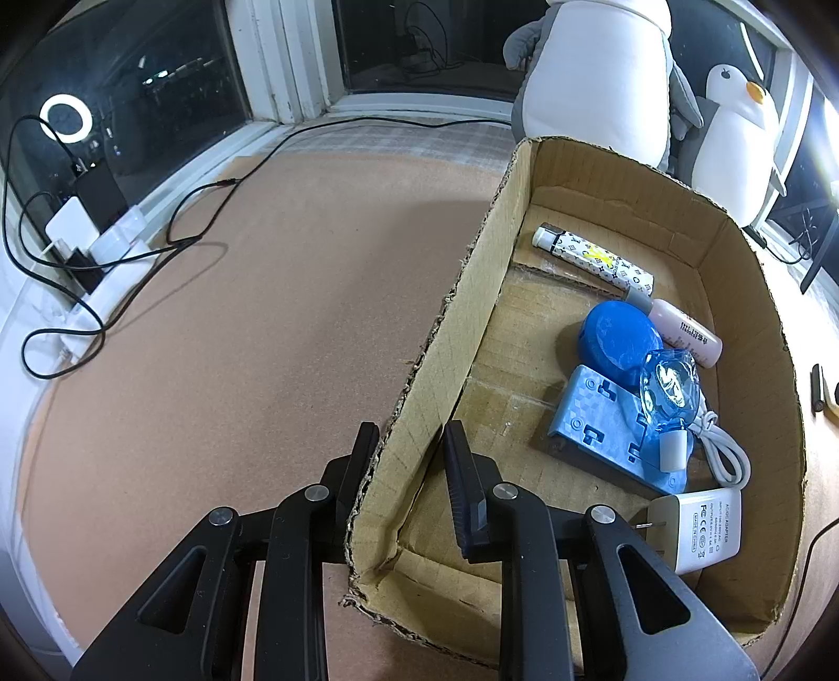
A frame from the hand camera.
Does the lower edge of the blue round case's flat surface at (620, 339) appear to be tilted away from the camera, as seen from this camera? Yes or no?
no
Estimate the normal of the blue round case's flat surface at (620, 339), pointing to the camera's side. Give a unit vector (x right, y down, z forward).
x=-0.05, y=-0.55, z=-0.84
